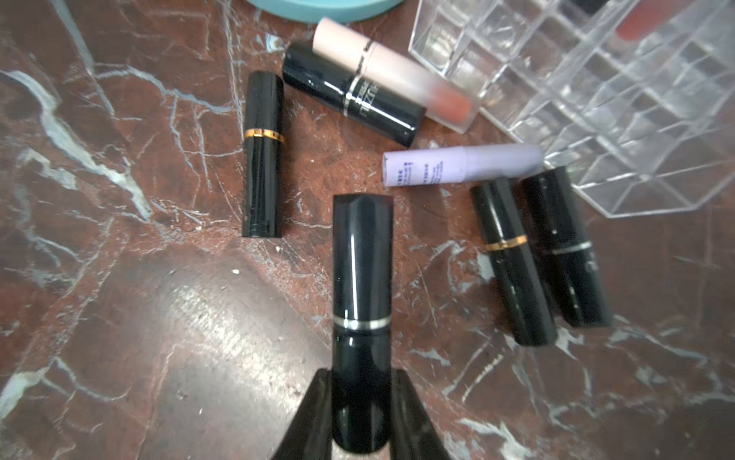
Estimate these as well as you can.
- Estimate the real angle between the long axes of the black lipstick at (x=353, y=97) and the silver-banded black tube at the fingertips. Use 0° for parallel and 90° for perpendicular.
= 63°
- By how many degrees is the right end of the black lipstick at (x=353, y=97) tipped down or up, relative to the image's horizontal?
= Down by 28°
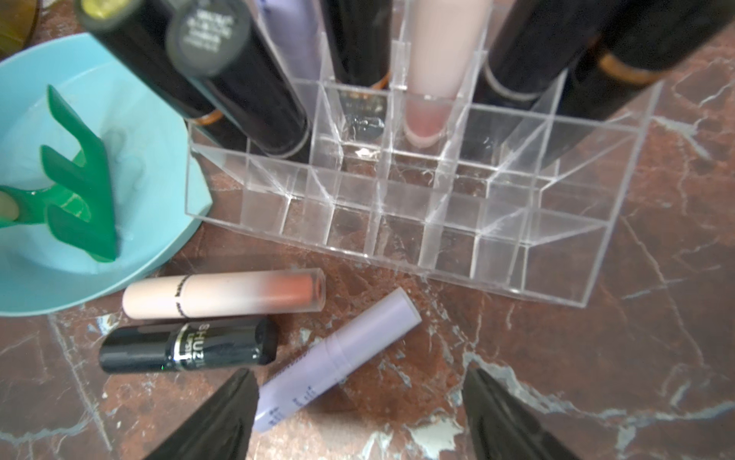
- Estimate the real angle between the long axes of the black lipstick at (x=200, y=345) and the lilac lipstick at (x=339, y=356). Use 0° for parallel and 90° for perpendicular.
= 27°
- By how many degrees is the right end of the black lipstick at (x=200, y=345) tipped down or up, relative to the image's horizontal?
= Up by 5°
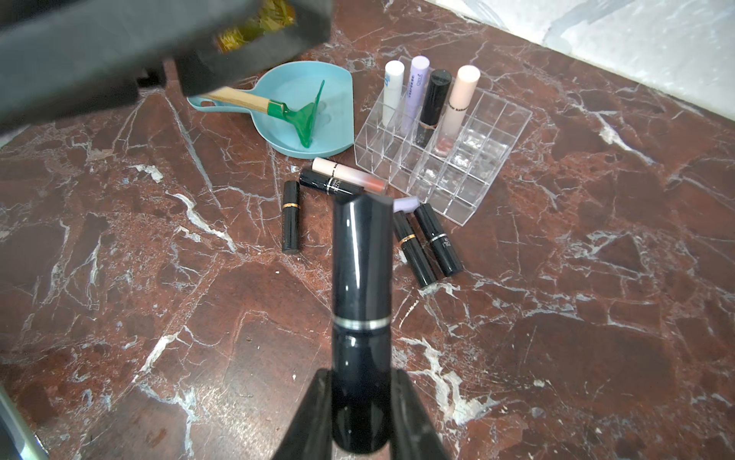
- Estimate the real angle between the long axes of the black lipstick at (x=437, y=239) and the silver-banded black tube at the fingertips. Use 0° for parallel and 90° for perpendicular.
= 31°
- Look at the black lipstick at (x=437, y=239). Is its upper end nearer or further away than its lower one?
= Further away
